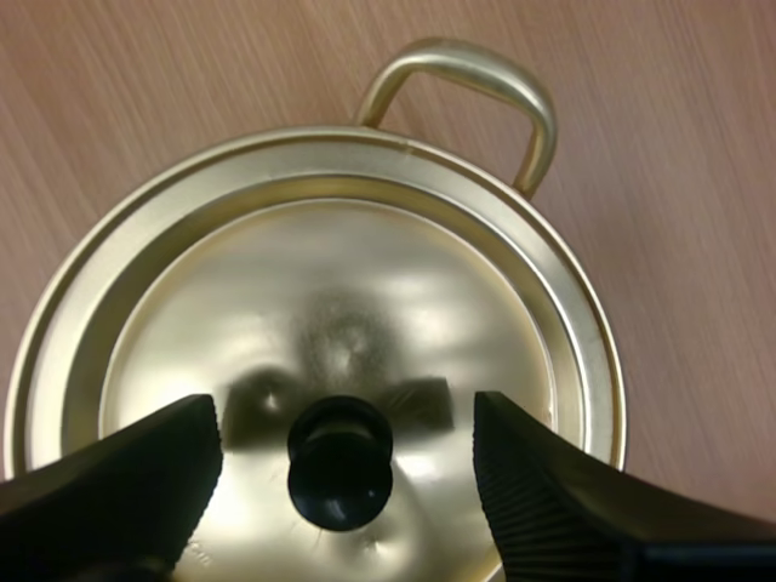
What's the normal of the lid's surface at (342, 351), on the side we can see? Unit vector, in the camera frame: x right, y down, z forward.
(0.06, 0.02, -1.00)
